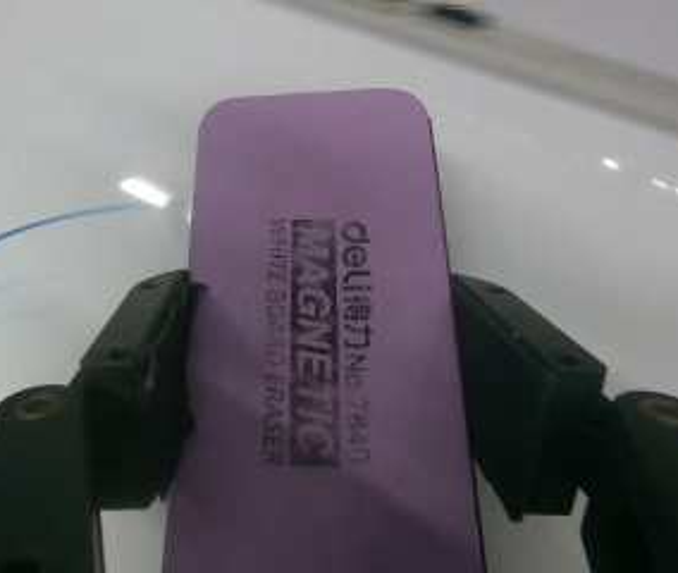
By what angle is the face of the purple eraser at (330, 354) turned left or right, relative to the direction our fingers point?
left by 8 degrees
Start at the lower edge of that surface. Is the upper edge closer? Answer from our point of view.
no
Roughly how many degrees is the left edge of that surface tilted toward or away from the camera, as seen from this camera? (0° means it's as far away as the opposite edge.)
toward by 1 degree
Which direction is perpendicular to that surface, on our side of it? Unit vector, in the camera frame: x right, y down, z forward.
x=0.03, y=-0.32, z=-0.95
